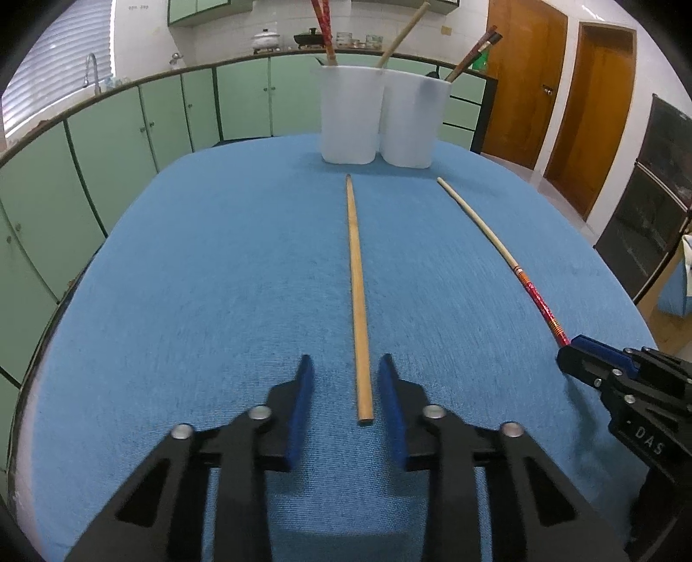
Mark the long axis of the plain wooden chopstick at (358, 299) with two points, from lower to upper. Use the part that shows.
(365, 423) and (348, 174)

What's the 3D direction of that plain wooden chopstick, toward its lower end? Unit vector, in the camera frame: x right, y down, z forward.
(0.02, 0.74, -0.68)

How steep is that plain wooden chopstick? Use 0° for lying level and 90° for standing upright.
0 degrees

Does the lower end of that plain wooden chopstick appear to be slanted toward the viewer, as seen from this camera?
yes

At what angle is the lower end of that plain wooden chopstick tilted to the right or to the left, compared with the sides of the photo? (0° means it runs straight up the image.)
4 degrees right

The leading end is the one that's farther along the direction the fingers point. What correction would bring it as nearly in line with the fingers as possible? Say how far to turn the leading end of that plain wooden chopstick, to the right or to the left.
turn it 1 degree right

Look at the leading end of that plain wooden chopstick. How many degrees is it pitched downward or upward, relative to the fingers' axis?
35 degrees up

